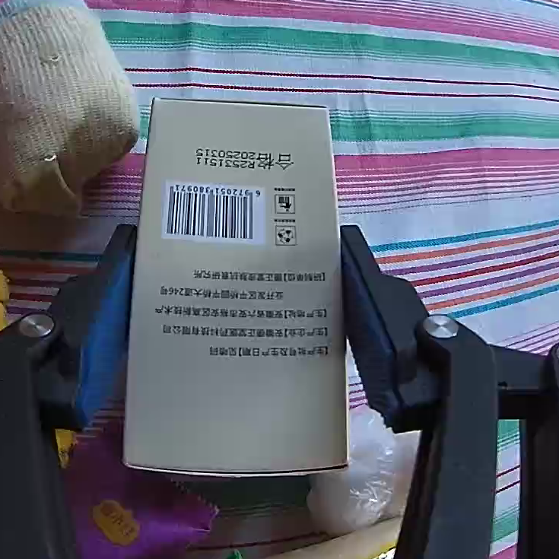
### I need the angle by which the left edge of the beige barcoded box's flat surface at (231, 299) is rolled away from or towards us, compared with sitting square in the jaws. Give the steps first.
Normal (right, down, forward): [0.13, -0.21, -0.97]
Line between the fingertips: [1.00, -0.01, 0.09]
Result: Towards us by 2 deg

